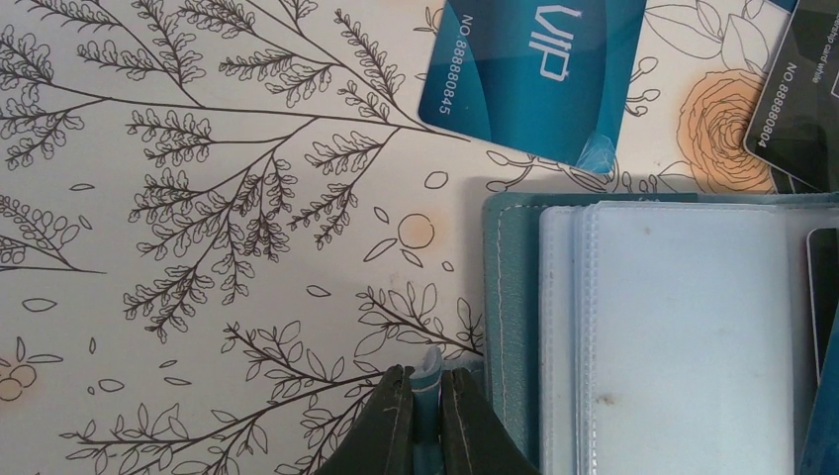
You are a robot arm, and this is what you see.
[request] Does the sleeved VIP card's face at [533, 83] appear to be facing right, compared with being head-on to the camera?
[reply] Yes.
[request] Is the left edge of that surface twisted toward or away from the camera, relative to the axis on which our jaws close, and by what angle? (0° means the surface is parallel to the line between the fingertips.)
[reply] Toward the camera by 9°.
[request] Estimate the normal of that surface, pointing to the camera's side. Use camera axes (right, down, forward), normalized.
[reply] x=0.13, y=-0.04, z=-0.99
